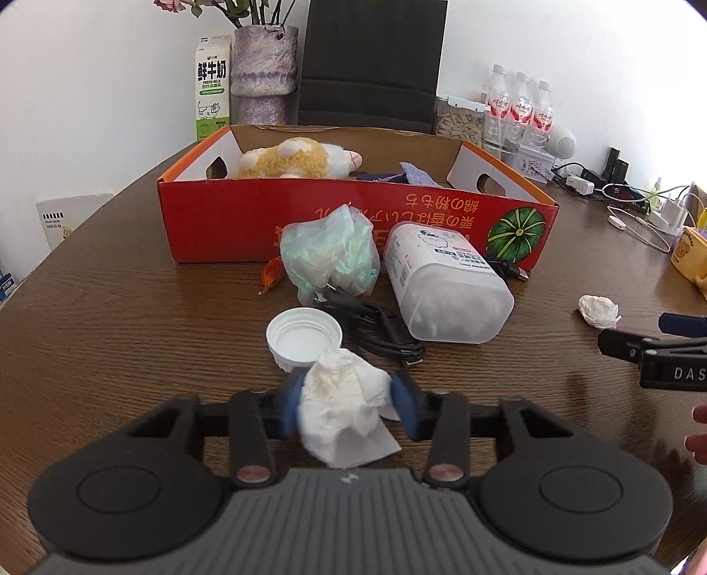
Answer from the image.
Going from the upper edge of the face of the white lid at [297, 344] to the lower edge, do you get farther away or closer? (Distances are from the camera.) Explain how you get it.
Normal (right, down, forward): x=0.14, y=-0.74, z=-0.66
Result: Closer
